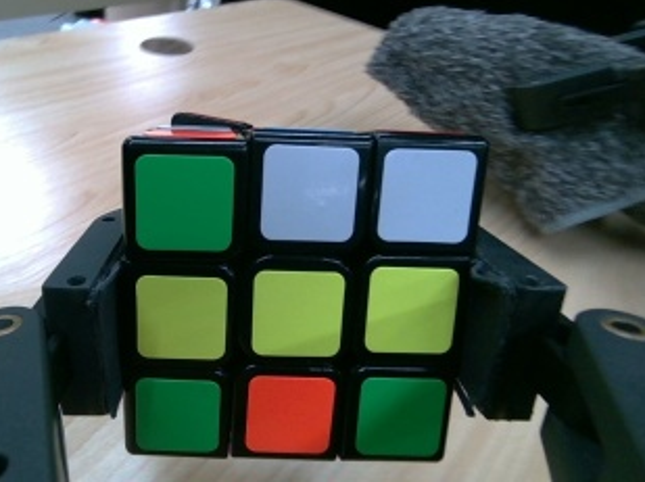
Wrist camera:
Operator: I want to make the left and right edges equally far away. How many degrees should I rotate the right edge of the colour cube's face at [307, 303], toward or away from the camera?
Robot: turn it toward the camera by 8 degrees
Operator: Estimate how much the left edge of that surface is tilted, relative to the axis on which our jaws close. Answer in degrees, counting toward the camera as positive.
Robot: -2
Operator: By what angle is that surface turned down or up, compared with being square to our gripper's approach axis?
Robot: up by 7 degrees
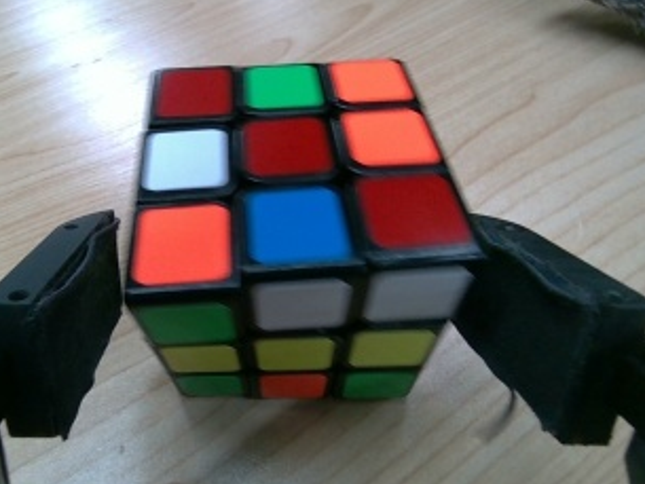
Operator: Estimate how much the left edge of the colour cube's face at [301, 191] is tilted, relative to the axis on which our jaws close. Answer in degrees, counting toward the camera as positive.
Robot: -5
